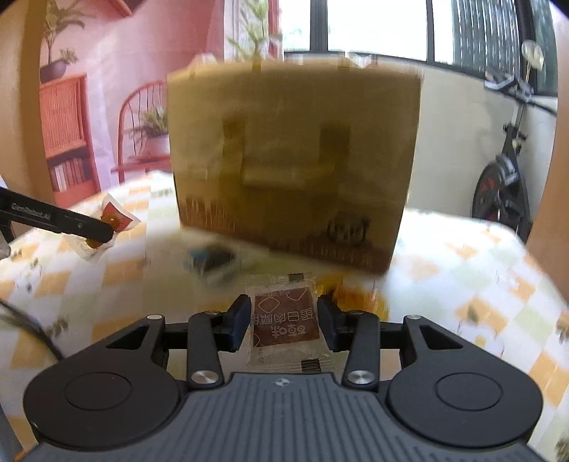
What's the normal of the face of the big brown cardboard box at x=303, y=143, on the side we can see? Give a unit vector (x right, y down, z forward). [-0.40, 0.42, -0.82]
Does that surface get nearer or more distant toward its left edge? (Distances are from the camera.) more distant
